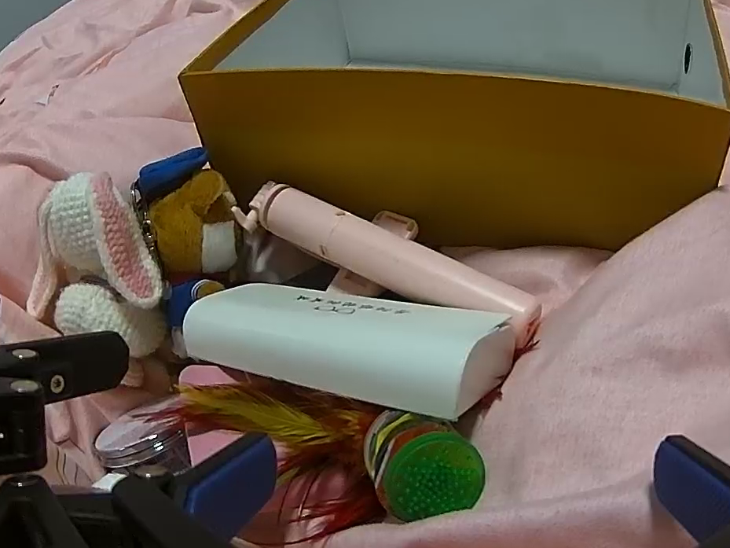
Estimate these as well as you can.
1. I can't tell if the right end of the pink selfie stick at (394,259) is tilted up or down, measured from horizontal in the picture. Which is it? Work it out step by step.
Ends: right (537,320); left (252,198)
Result: down
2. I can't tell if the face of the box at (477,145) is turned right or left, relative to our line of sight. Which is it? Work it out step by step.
Normal (right, down, forward): x=-0.37, y=0.68, z=-0.63
Result: left
